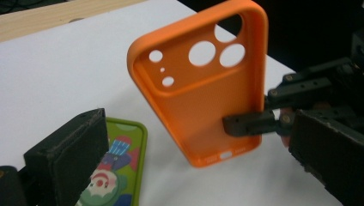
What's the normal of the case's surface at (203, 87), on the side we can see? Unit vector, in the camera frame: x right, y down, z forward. x=0.18, y=0.70, z=-0.69
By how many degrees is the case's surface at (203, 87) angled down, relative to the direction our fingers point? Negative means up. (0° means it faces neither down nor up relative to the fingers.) 28
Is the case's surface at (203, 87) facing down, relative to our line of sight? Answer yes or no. yes
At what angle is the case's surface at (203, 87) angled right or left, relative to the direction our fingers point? right by 12 degrees
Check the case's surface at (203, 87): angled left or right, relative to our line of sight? right
